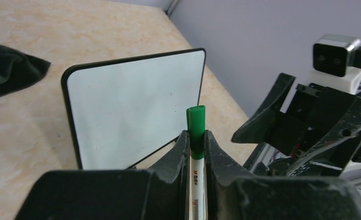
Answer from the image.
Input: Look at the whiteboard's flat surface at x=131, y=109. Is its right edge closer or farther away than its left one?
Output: farther away
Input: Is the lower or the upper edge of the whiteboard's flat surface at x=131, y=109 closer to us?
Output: upper
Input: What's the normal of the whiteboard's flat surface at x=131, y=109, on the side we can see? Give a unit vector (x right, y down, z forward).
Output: x=0.76, y=0.37, z=-0.53
